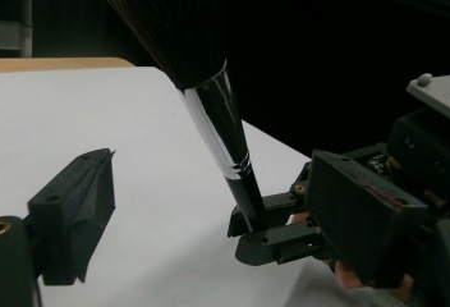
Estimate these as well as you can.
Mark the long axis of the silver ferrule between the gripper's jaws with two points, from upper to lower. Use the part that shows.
(202, 74) and (240, 178)
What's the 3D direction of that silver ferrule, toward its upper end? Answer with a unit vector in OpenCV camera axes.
x=-0.25, y=-0.62, z=-0.74
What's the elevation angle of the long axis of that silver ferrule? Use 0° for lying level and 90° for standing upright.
48°
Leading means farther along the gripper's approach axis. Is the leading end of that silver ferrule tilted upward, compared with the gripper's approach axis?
No
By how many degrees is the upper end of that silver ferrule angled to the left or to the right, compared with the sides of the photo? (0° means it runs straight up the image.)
Left by 20°
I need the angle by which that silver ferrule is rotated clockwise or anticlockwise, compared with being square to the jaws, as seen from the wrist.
Anticlockwise by 24°
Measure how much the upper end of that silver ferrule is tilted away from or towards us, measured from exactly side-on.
Towards by 45°
